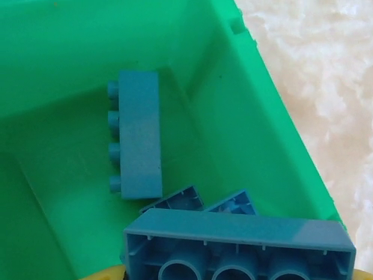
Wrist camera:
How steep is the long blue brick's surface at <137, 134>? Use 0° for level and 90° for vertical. 2°
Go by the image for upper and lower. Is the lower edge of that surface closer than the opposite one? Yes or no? Yes
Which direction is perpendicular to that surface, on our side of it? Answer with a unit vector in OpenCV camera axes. x=0.15, y=-0.22, z=-0.96
